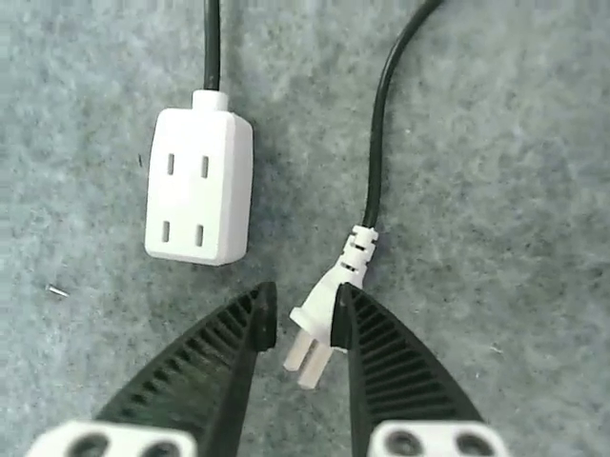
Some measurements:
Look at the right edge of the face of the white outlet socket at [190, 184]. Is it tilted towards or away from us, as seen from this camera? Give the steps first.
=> Normal (right, down, forward): x=-0.27, y=0.04, z=-0.96
Result: Towards
